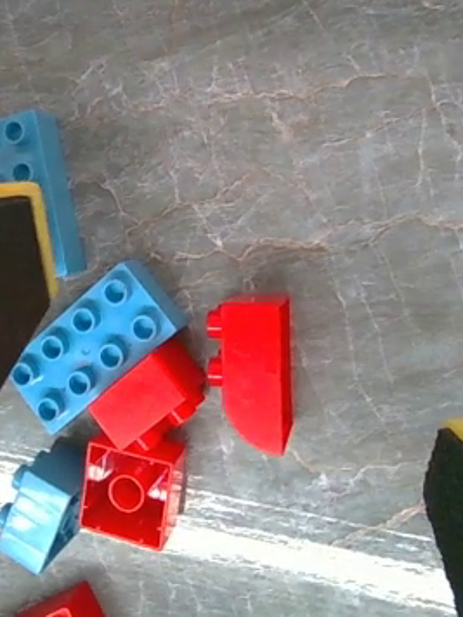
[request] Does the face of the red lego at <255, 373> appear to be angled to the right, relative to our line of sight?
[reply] no
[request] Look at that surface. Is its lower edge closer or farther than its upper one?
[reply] farther
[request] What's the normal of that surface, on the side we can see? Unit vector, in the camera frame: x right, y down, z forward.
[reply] x=-0.20, y=0.12, z=-0.97
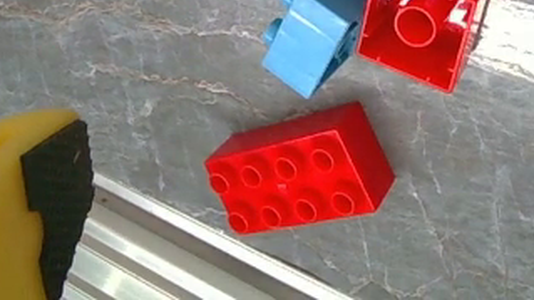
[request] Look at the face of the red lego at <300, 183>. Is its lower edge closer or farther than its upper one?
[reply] farther
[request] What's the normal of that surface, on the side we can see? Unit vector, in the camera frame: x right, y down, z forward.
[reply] x=-0.50, y=0.47, z=-0.72
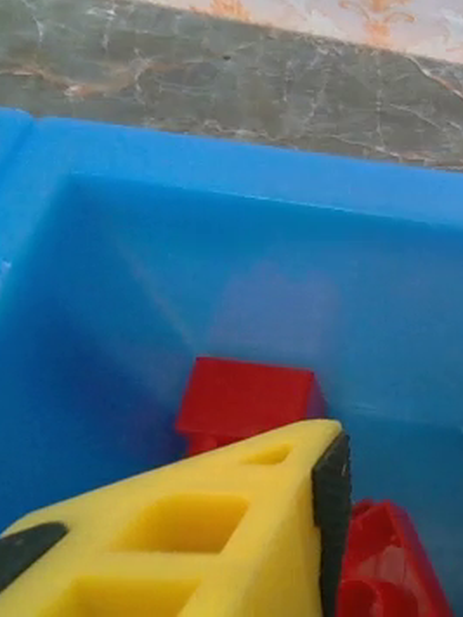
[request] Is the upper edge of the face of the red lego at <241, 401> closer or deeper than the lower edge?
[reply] deeper
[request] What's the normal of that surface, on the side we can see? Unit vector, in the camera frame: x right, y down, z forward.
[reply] x=-0.21, y=-0.35, z=-0.91
